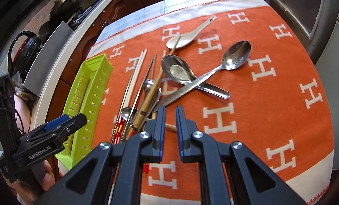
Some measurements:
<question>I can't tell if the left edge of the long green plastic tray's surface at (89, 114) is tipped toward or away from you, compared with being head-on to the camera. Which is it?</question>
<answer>Toward</answer>
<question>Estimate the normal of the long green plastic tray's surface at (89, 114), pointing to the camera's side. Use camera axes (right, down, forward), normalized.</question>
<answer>(0.96, 0.00, -0.26)</answer>
